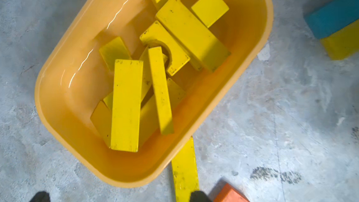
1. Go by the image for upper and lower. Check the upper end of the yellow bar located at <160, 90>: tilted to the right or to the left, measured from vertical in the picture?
left
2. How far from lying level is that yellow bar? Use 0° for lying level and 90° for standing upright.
2°
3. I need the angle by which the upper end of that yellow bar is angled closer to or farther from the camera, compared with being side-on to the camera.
closer by 6°
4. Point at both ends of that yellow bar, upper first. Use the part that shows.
<154, 47> and <167, 134>
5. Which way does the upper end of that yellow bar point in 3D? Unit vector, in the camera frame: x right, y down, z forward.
x=-0.14, y=-0.98, z=-0.16
